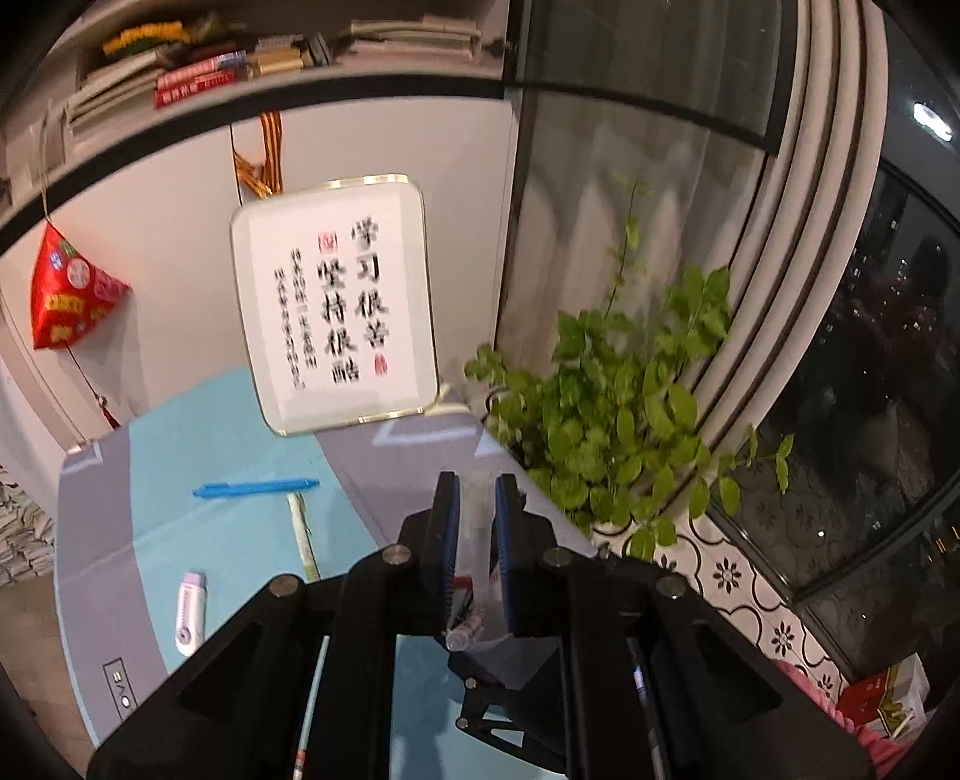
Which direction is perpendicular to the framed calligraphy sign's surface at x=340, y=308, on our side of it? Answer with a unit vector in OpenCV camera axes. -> (0.30, 0.32, -0.90)
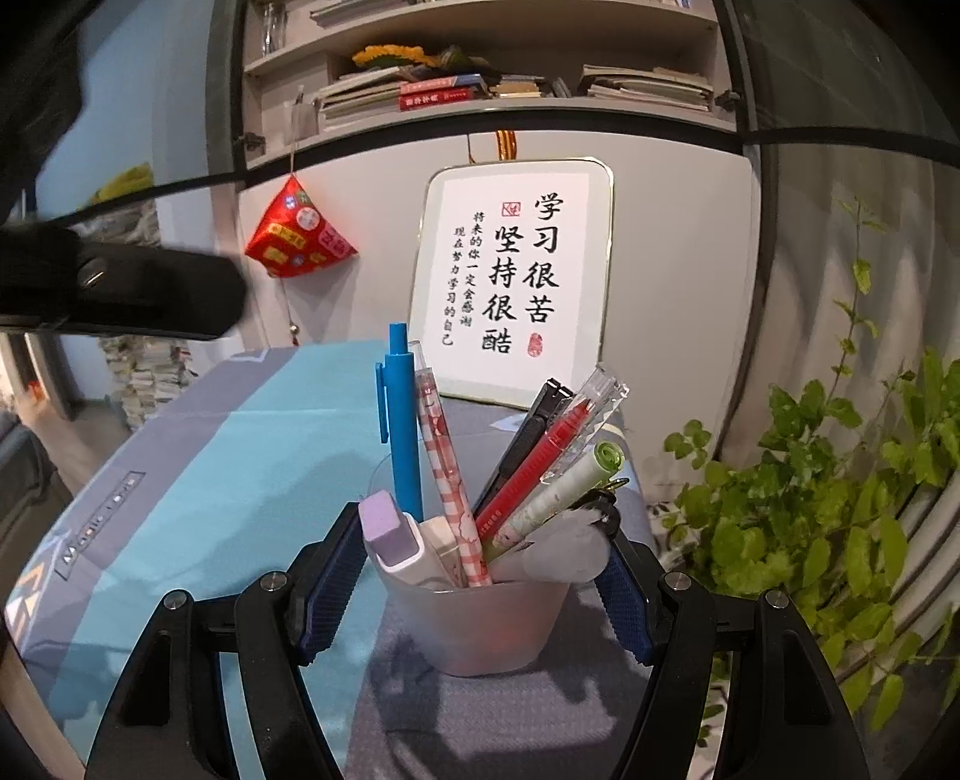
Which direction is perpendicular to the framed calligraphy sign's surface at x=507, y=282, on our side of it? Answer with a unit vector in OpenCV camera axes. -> (-0.40, 0.05, -0.91)
